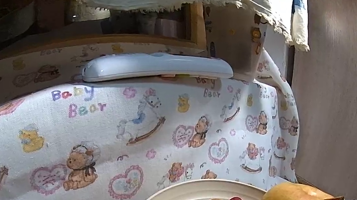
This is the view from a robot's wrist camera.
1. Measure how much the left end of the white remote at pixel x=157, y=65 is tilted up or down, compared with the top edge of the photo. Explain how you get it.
Ends: left x=81, y=72; right x=233, y=71
Result: 0 degrees
